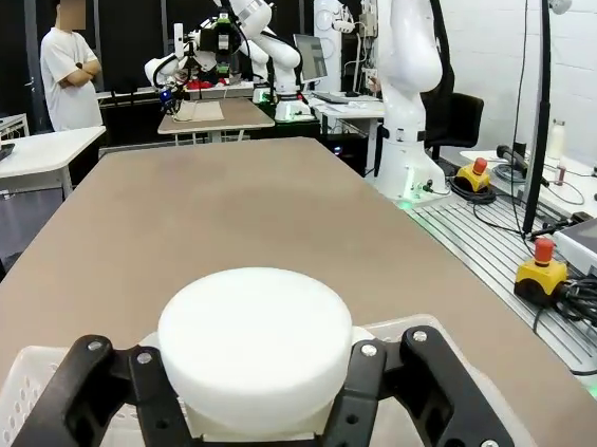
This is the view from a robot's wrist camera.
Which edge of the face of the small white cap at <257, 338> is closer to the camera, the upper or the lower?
Lower.

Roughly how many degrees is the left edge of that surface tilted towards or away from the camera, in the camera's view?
4 degrees away.

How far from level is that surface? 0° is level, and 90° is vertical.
4 degrees.

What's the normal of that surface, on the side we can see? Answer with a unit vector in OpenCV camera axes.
[0.00, -0.88, -0.48]

